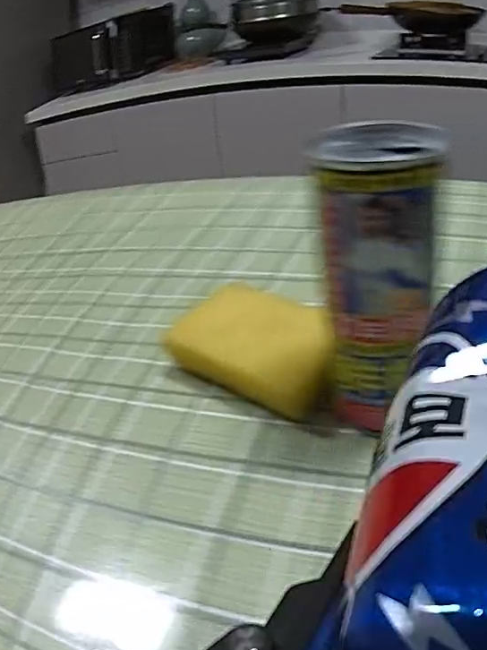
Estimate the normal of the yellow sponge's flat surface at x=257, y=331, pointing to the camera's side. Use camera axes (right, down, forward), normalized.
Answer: (-0.25, -0.79, -0.56)
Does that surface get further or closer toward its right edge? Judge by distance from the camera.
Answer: closer
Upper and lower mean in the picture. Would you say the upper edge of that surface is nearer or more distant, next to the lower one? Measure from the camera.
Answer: more distant
